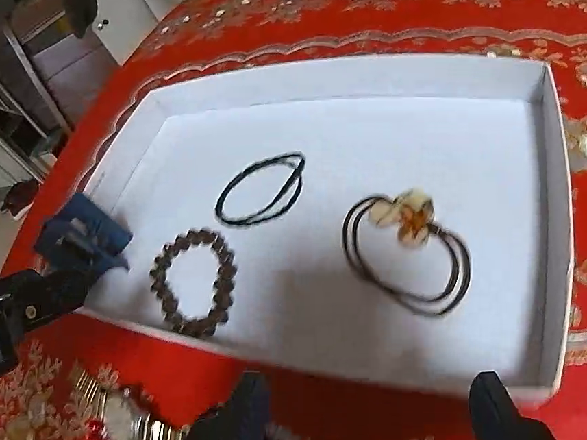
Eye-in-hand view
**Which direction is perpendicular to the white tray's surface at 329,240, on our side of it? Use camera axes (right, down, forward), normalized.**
[-0.35, -0.56, -0.75]

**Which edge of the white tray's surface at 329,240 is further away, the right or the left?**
left

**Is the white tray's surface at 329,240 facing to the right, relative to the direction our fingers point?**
nope

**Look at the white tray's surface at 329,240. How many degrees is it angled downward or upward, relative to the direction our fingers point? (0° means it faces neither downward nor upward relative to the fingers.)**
43 deg up

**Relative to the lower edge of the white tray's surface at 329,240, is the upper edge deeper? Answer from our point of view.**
yep

